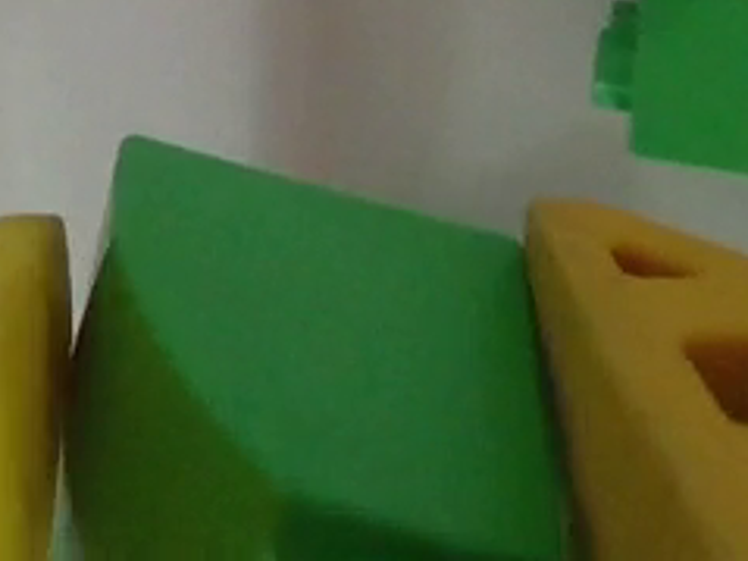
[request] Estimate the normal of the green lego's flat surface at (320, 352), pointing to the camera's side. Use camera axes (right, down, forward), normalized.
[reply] [0.15, -0.76, -0.63]
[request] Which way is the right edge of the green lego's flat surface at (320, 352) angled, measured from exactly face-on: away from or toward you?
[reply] away
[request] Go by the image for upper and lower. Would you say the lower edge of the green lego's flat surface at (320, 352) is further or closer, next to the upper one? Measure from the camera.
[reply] closer
